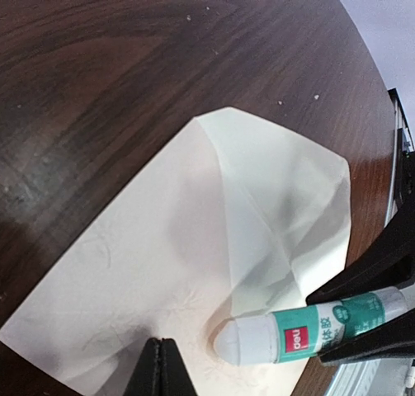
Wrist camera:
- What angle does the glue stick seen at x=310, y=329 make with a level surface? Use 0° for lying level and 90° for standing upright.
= 38 degrees
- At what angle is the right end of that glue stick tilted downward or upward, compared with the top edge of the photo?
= upward by 15 degrees
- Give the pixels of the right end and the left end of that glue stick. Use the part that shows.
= x=405, y=297 and x=214, y=349
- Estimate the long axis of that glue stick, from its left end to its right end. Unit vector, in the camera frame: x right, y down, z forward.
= x=0.98, y=-0.18, z=0.03
